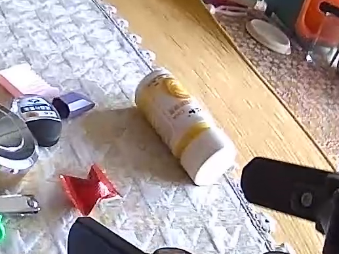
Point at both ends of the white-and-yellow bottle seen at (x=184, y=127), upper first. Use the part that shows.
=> (x=143, y=78) and (x=223, y=176)
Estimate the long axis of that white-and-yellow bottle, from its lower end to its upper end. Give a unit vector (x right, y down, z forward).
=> x=-0.57, y=-0.67, z=0.47
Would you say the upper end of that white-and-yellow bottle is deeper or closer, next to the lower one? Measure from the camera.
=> deeper
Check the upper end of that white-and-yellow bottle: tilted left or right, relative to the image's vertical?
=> left
